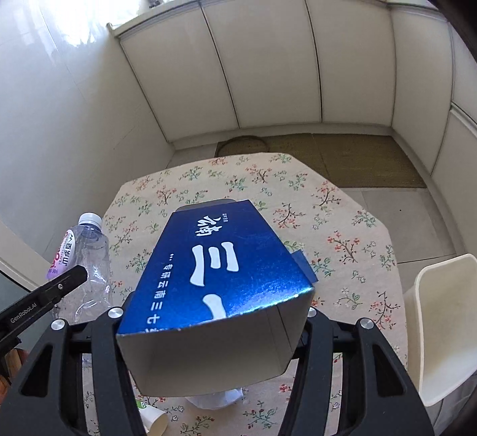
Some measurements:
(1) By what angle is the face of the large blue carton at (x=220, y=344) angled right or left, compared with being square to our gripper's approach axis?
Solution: 6° right
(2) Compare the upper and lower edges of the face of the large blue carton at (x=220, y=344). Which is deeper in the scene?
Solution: Lower
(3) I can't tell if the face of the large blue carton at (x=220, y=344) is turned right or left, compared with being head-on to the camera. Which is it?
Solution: Right
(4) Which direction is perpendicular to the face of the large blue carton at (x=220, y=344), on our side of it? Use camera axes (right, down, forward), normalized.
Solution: [0.22, 0.20, -0.95]
